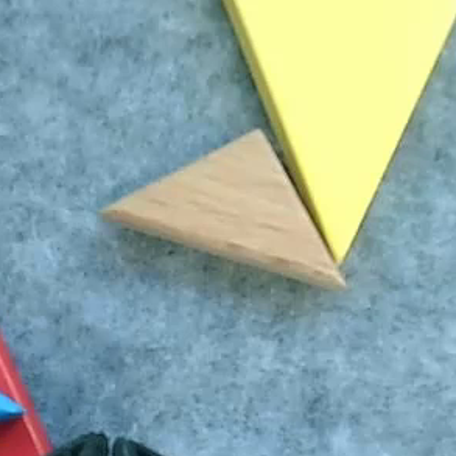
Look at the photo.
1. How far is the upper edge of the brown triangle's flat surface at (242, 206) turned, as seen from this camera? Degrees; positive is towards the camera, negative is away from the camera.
-16
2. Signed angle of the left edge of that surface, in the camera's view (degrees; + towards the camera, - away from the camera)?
5
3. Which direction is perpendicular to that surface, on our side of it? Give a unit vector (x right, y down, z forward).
x=0.07, y=-0.25, z=-0.97
